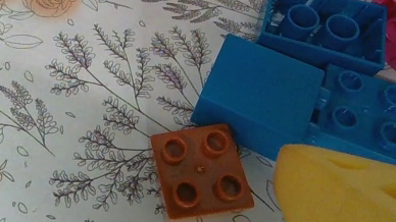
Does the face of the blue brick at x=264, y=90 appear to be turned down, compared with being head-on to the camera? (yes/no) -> no
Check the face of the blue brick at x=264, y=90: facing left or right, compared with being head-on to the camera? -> right
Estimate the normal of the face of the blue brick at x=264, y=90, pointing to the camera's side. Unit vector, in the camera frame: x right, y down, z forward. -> (0.14, -0.29, -0.95)
